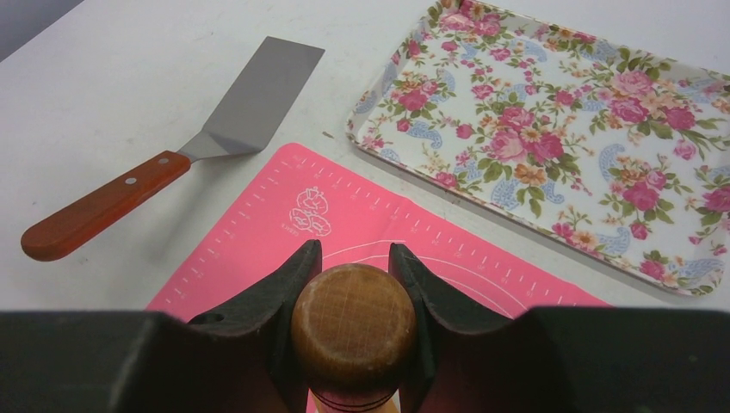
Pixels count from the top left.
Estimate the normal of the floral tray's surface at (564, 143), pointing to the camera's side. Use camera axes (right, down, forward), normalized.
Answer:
(-0.07, -0.43, -0.90)
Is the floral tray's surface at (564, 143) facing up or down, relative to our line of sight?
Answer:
up
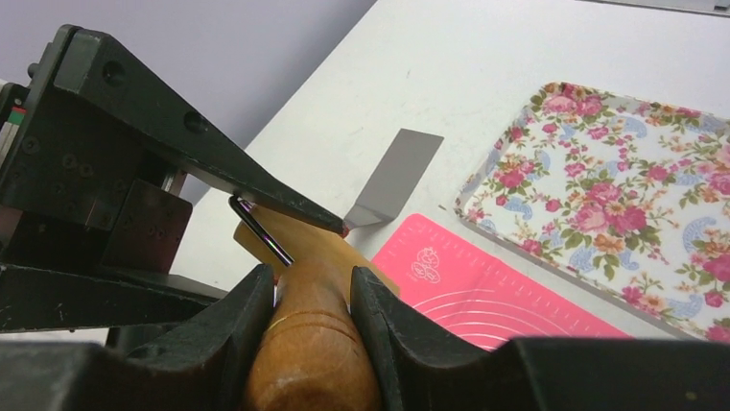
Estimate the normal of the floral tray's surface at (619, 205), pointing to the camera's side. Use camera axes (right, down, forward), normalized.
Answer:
(-0.38, -0.49, -0.78)
